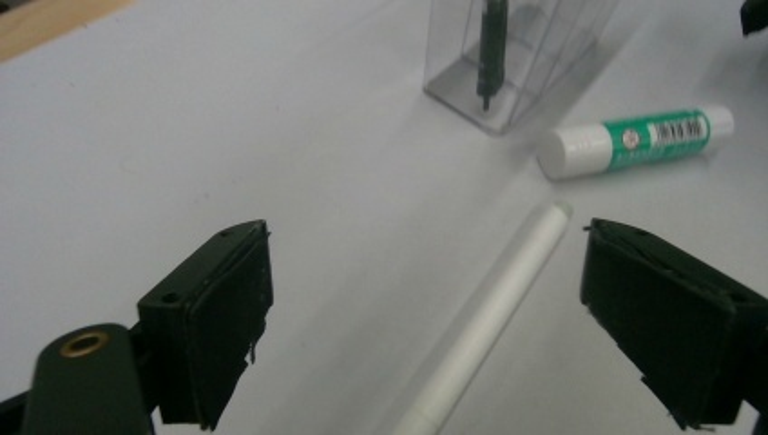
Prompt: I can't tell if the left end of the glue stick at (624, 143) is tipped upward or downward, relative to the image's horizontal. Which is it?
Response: down

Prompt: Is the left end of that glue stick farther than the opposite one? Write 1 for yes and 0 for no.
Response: 0

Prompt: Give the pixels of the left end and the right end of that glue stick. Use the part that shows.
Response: (538, 158) and (733, 124)

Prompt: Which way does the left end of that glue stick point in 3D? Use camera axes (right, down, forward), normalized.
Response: [-0.98, 0.18, -0.12]

